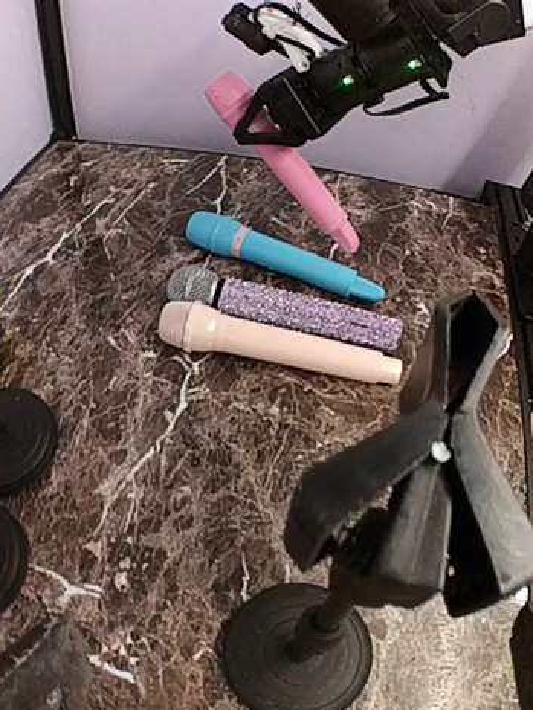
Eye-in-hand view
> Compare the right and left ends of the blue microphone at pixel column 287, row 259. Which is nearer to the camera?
Right.
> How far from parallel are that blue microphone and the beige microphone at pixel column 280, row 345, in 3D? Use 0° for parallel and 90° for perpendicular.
13 deg.
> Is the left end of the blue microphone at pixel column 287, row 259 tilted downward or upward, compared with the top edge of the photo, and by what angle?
Up by 20 deg.
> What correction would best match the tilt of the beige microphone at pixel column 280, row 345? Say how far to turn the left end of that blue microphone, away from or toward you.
Turn it toward me by 10 deg.
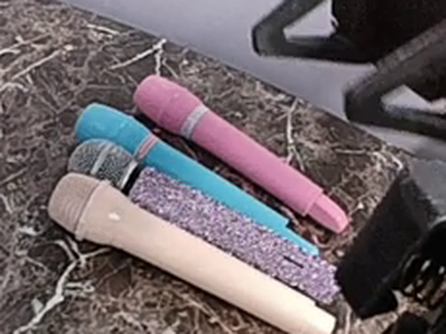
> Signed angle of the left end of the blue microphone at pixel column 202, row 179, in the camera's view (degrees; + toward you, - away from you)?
-6
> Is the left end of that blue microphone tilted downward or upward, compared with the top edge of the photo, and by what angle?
Up by 31 deg.
